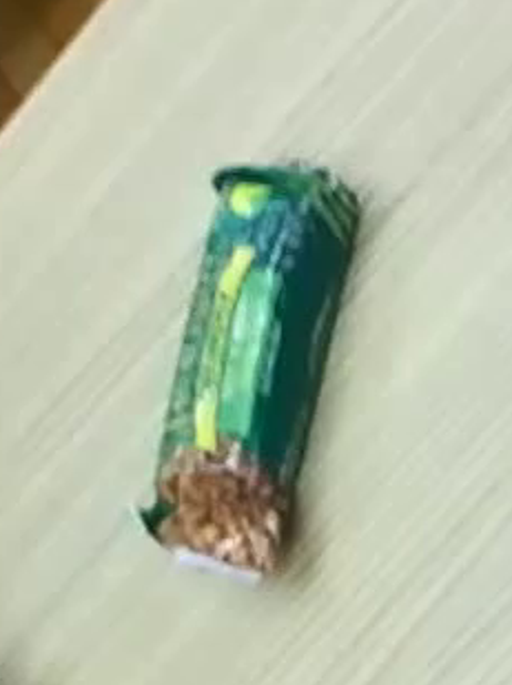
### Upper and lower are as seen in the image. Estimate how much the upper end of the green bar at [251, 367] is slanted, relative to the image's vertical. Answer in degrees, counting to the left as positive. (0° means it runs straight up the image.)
-12

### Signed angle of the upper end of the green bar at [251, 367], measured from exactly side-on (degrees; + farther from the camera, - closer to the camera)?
6

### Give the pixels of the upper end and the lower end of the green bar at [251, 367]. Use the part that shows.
[296, 158] and [207, 570]

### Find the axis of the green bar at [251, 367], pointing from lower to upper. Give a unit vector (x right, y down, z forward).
[0.24, -0.96, 0.12]

